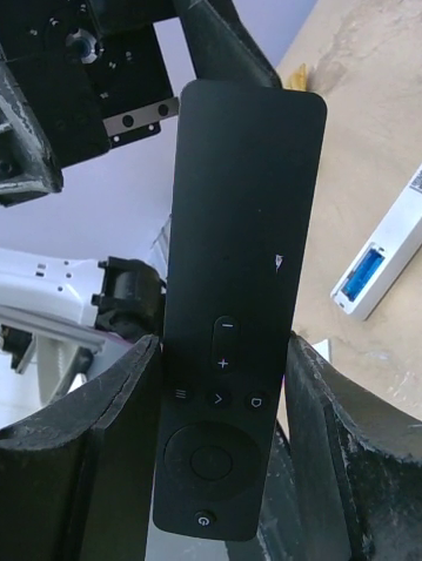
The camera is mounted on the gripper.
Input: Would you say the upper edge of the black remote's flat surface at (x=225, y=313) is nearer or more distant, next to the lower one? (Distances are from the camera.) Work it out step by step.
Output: Normal (right, down, forward): x=-0.05, y=0.30, z=-0.95
Result: nearer
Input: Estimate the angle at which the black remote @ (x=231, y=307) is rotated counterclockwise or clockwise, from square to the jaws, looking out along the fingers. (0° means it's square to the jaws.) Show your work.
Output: Ends: upper (x=256, y=85); lower (x=205, y=538)
Axis, lower to upper (right, down, forward): x=0.09, y=-0.95, z=-0.30
Fingers: x=0.03, y=-0.76, z=0.65
Result: clockwise by 7°
